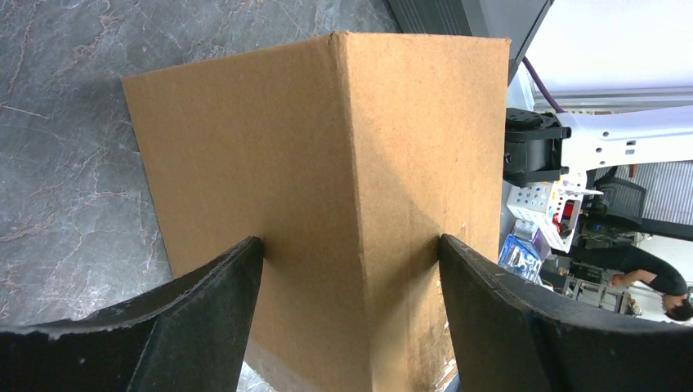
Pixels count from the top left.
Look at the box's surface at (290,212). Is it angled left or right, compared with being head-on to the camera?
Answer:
Left.
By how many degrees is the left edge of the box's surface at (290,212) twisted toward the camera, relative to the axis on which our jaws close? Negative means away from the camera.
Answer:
-42
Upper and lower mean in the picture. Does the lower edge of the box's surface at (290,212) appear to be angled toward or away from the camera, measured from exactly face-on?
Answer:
Away.
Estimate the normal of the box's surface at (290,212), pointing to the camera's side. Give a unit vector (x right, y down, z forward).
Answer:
x=-0.68, y=0.29, z=-0.67
